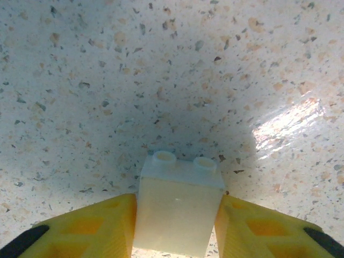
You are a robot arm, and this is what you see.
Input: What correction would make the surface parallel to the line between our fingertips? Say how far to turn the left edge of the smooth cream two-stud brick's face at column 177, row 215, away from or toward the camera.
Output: Turn it toward the camera by 2 degrees.
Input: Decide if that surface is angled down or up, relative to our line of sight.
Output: Down.
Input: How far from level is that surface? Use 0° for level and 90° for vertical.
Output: 2 degrees.
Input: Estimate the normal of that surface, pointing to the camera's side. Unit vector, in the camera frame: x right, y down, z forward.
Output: [-0.05, 0.32, -0.94]
